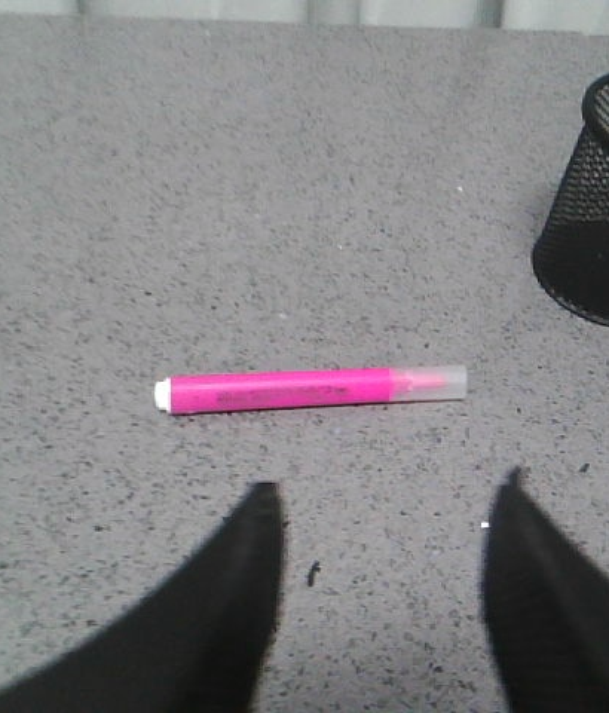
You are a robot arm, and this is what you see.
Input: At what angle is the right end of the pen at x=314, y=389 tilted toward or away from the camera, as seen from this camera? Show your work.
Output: Ends: right x=466, y=382; left x=155, y=396
Axis, left to right (right, down, forward): (0.99, -0.03, 0.10)
Result: Away by 7 degrees
